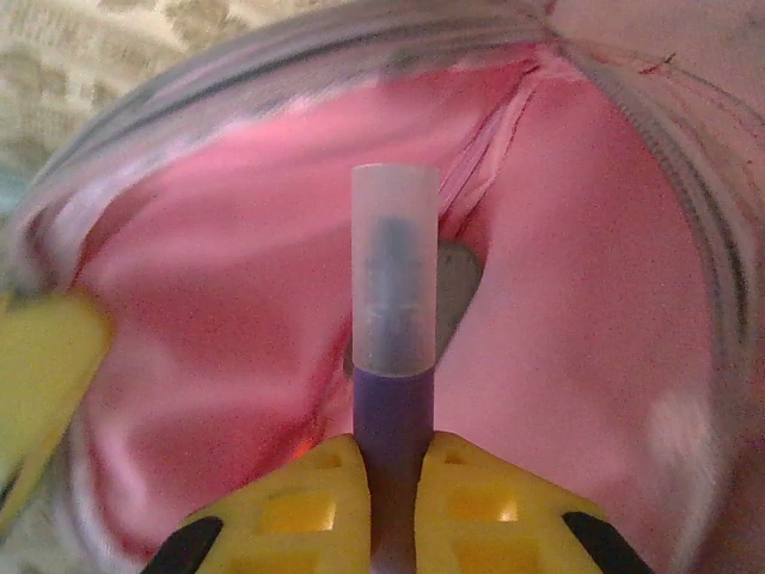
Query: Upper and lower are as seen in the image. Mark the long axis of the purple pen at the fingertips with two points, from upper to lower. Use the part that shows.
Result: (396, 164) and (390, 573)
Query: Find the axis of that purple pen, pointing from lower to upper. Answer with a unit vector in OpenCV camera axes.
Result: x=0.01, y=-1.00, z=-0.04
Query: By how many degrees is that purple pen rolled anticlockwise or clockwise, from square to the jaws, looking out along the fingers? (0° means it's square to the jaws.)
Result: 2 degrees clockwise.
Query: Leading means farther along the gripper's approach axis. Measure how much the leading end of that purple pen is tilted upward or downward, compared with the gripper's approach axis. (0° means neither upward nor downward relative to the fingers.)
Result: 67 degrees upward.
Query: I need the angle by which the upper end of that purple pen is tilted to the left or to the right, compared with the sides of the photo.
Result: 1 degree to the right.
